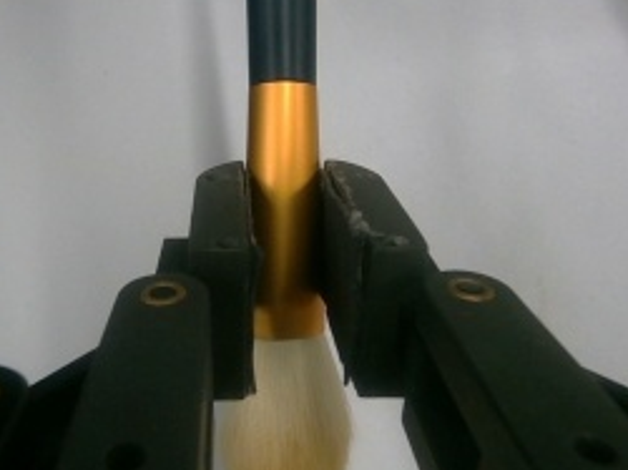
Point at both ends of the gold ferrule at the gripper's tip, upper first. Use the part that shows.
(284,82) and (289,338)
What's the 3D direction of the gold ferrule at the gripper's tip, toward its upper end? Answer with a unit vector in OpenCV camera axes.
x=-0.01, y=-0.99, z=-0.15
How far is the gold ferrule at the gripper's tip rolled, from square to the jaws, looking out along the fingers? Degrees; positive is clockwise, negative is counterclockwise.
-2
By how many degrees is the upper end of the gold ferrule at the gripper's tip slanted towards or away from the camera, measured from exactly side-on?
6 degrees towards.
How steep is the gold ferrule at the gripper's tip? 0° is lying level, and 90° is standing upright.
29 degrees.
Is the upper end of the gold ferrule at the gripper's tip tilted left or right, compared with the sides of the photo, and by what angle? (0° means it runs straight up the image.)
1 degree left.
